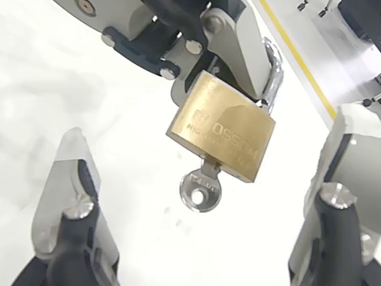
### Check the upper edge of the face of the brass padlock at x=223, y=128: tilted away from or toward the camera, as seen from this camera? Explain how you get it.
Normal (right, down, forward): x=0.36, y=-0.16, z=-0.92
Result: away

